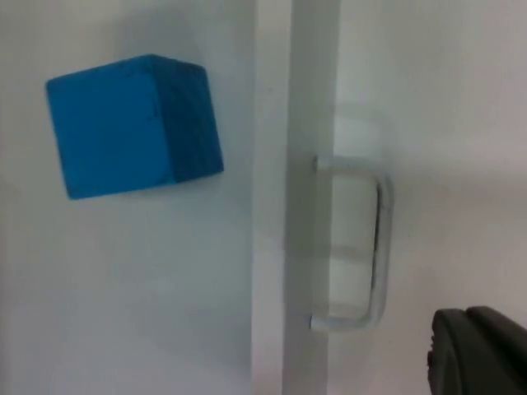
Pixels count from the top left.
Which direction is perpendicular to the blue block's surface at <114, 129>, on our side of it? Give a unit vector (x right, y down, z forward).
x=-0.36, y=0.13, z=-0.92

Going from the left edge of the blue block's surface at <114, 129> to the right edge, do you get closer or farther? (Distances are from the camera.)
closer

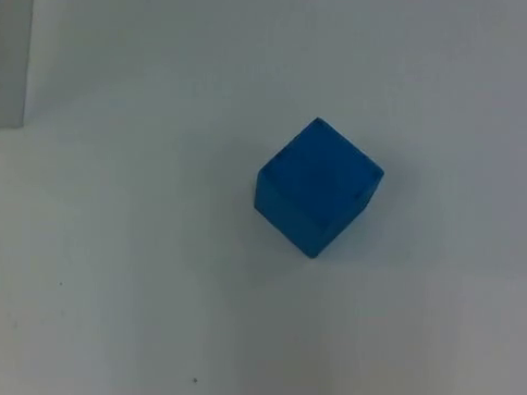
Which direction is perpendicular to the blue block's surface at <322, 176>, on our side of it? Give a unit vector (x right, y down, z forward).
x=0.06, y=-0.42, z=-0.91

